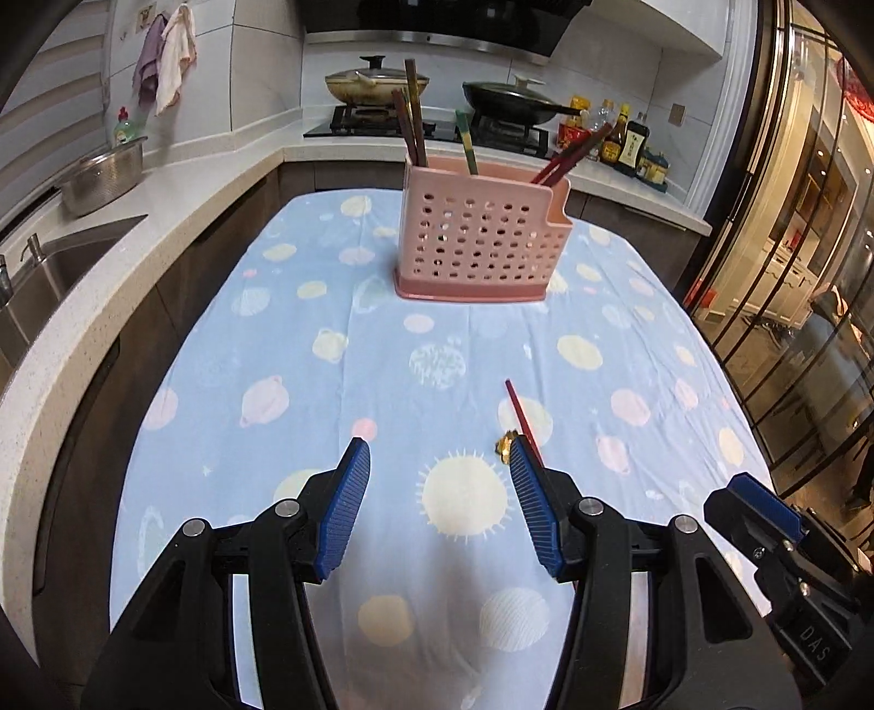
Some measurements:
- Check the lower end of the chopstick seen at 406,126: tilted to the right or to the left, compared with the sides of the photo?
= Right
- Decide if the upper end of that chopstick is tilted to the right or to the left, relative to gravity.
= Left
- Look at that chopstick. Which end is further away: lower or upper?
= Lower
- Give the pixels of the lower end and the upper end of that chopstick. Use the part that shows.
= 416,165 and 396,88
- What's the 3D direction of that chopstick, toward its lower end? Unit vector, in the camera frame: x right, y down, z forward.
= x=0.17, y=0.48, z=0.86
